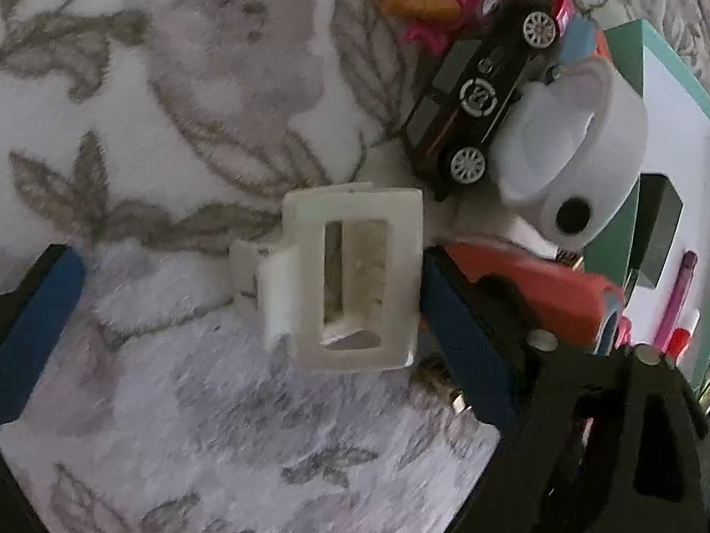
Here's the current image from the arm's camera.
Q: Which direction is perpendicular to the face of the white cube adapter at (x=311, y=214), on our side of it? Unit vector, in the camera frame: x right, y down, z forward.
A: x=0.24, y=0.28, z=-0.93
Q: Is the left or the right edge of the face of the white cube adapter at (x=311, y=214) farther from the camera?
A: right
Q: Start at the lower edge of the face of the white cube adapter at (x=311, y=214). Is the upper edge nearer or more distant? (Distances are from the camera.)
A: nearer
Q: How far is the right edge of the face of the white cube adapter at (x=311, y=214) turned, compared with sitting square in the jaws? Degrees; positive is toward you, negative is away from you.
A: 2
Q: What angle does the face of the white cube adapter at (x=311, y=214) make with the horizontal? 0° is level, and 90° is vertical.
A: 13°
